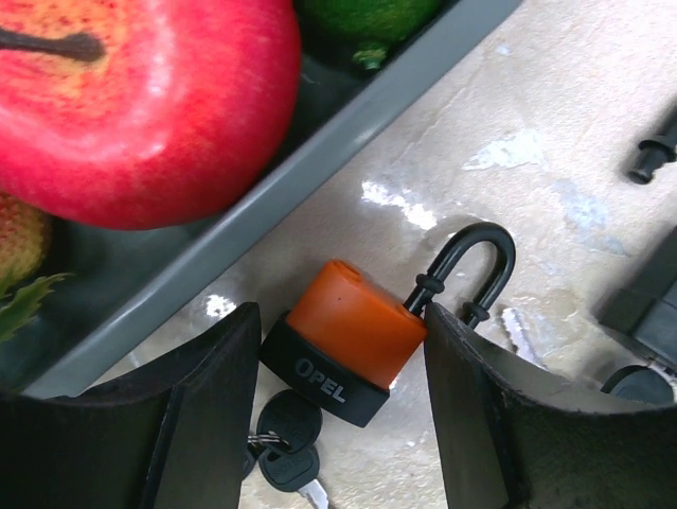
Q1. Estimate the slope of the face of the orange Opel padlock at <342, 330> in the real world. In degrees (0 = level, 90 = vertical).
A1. 7°

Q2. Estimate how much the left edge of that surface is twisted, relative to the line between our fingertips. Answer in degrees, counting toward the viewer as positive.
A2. 3

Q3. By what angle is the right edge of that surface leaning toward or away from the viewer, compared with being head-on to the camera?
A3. away from the viewer by 2°

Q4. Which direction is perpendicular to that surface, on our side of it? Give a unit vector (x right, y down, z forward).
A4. x=0.03, y=0.06, z=-1.00

